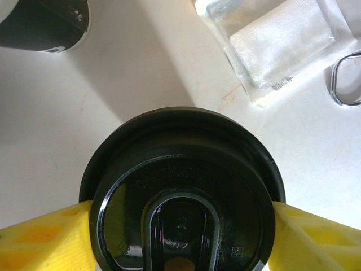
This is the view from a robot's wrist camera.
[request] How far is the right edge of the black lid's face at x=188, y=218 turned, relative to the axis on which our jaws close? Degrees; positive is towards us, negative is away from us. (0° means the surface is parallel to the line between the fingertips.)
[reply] 1
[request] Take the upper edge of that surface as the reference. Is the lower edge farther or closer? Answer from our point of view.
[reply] Farther.
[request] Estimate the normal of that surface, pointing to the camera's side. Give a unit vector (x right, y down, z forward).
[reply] [-0.02, 0.22, -0.97]
